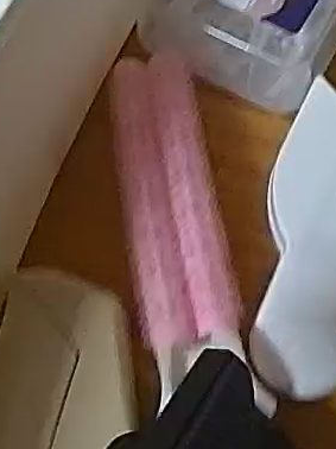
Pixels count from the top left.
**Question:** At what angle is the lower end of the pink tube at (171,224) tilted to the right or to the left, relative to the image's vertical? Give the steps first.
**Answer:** Ends: lower (203,392); upper (150,55)
Result: To the right by 9°

